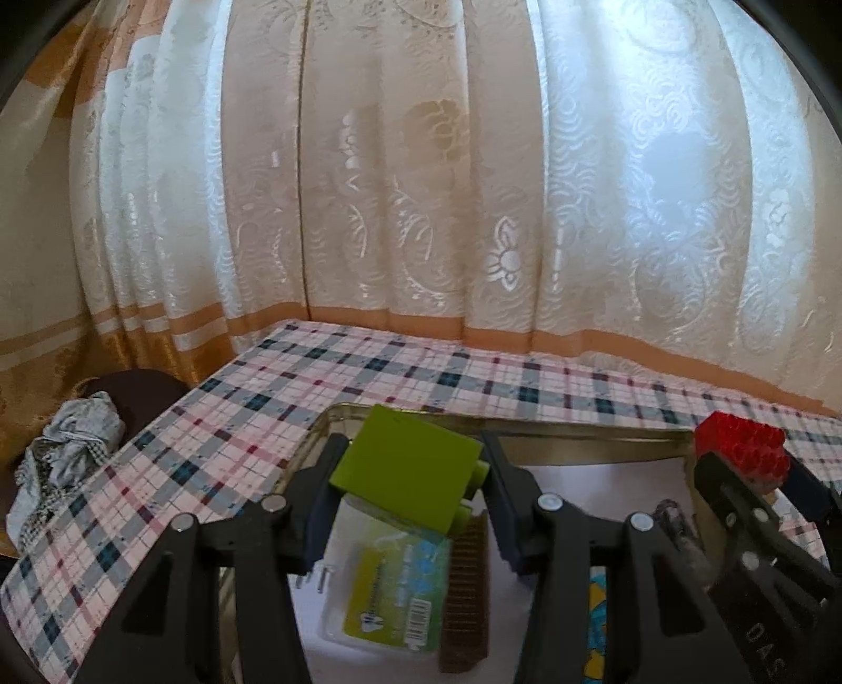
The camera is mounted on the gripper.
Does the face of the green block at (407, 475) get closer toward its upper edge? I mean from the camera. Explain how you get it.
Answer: Normal (right, down, forward): [0.02, -0.65, -0.76]
Result: No.
